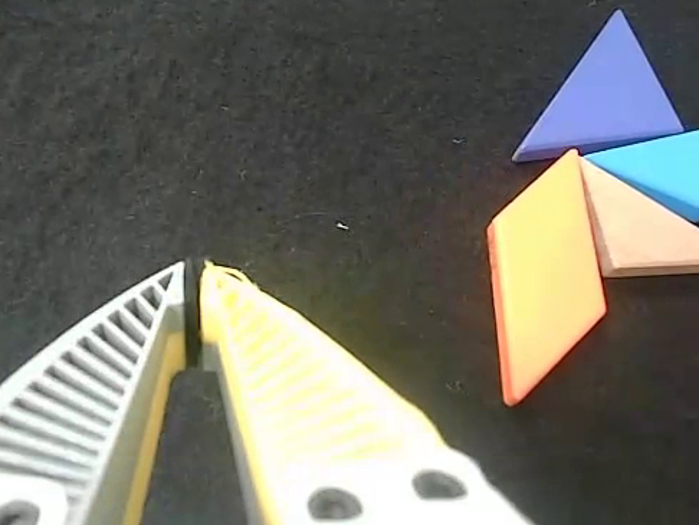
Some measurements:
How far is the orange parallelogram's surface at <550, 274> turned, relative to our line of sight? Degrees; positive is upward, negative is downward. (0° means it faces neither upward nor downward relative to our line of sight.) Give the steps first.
Normal (right, down, forward): x=0.09, y=-0.36, z=-0.93
Result: 22
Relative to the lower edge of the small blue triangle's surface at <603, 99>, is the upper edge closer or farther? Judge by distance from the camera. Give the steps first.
Normal (right, down, forward): x=0.00, y=-0.36, z=-0.93
Result: farther
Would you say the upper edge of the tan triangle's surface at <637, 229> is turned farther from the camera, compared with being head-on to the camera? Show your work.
Normal (right, down, forward): x=0.11, y=-0.34, z=-0.93
Result: yes
